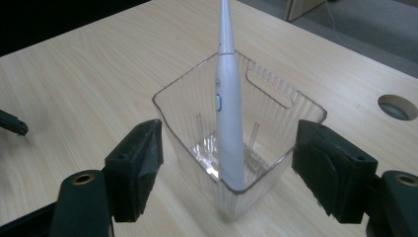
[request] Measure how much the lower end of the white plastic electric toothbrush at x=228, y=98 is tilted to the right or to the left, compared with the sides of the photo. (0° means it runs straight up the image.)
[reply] Right by 2 deg
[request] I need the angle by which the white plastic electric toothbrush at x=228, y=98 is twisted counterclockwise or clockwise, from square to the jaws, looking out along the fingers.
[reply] CCW by 3 deg
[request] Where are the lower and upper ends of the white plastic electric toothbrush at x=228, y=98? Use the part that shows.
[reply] x=232, y=190 and x=224, y=0
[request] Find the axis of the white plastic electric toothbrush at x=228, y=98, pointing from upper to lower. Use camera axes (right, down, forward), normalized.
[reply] (0.05, 1.00, 0.08)
